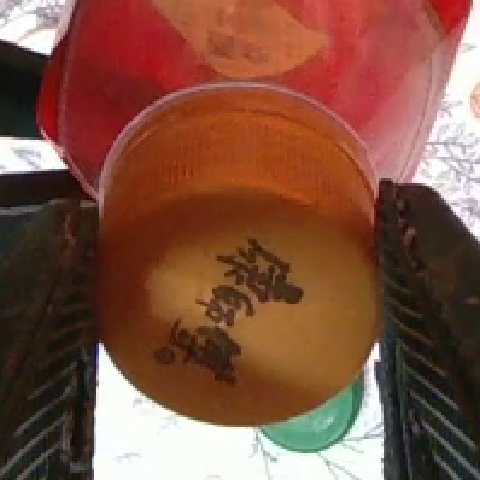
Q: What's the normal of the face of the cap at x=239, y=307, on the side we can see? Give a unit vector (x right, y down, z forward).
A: (0.03, 0.50, -0.86)
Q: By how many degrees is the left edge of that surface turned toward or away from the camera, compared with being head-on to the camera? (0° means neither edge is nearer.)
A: Toward the camera by 2°.
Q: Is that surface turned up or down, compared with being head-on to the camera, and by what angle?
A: Down by 34°.
